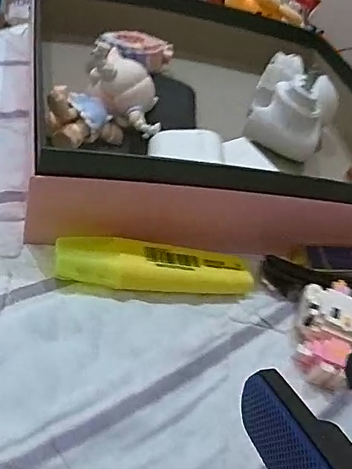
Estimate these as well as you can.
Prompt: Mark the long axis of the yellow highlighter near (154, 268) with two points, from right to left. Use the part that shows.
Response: (254, 282) and (54, 254)

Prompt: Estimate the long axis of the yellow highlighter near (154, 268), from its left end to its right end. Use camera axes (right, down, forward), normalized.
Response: x=0.92, y=0.15, z=0.36

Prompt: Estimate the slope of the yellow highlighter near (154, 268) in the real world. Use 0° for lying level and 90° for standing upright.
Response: 3 deg

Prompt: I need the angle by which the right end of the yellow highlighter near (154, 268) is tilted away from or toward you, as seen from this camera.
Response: away by 20 deg

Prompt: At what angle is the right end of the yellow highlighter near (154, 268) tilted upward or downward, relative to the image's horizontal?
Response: down by 8 deg

